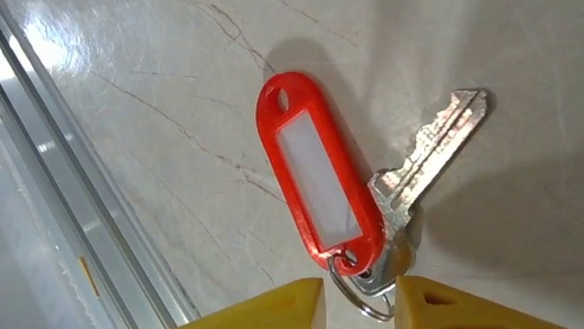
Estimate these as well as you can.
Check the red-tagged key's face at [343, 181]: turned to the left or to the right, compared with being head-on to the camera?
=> left
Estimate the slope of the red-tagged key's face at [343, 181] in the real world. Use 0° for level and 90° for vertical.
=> 3 degrees
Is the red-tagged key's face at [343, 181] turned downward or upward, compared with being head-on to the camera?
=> down
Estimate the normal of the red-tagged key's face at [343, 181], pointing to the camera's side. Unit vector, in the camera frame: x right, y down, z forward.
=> x=-0.72, y=0.24, z=-0.65
